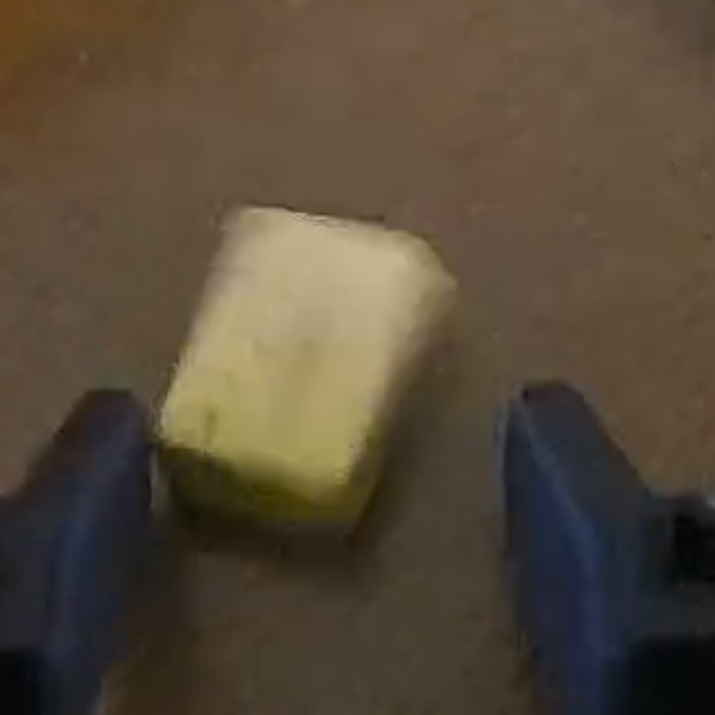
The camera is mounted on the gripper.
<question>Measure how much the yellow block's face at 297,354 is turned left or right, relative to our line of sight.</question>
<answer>6 degrees left</answer>
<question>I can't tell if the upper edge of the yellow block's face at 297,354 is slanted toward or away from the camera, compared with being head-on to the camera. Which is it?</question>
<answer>Away</answer>
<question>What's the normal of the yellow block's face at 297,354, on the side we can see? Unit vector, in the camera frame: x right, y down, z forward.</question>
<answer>[-0.06, -0.55, -0.84]</answer>
